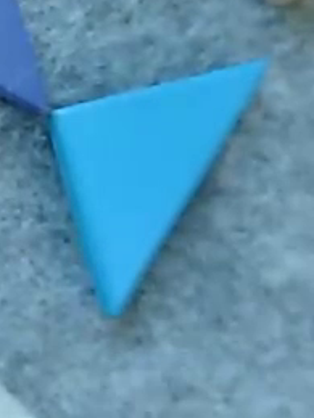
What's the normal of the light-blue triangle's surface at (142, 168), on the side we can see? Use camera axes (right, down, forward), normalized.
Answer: (0.28, 0.01, -0.96)
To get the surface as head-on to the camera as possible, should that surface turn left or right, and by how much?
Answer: turn it left by 16°
